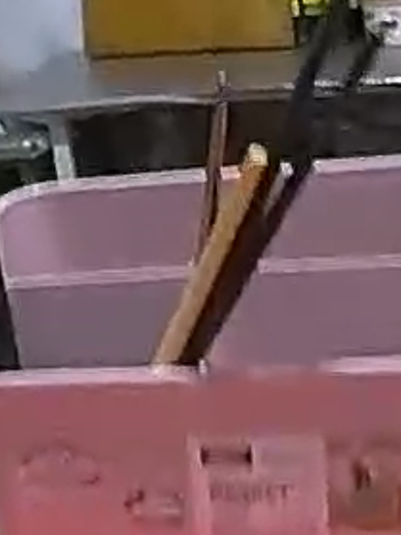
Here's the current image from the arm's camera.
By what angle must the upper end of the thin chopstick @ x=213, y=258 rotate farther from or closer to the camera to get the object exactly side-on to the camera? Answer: Turn it farther from the camera by 33°.
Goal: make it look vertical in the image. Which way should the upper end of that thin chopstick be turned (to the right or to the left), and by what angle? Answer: Turn it to the left by 25°.
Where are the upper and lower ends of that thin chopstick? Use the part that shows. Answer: x=264, y=148 and x=162, y=368
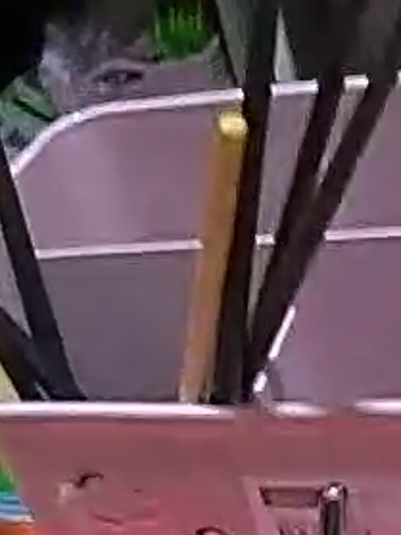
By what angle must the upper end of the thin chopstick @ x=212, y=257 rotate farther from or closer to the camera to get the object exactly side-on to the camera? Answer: Turn it farther from the camera by 46°.
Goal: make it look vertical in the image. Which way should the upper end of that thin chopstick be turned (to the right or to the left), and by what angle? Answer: Turn it to the left by 9°.
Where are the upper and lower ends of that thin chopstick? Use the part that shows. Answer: x=235, y=111 and x=190, y=403
